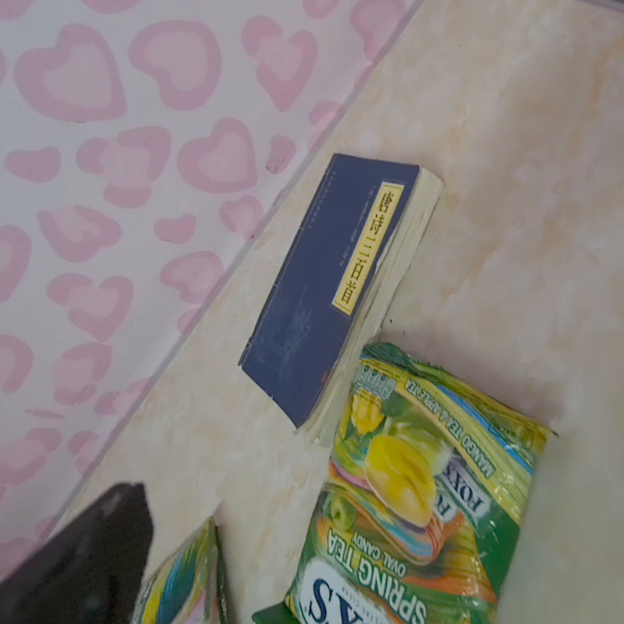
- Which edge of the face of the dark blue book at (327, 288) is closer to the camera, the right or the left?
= the right edge
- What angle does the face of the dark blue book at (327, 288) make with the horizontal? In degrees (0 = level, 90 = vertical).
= 5°
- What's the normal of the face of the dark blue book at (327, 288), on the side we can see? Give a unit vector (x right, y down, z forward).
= (-0.78, -0.29, -0.55)
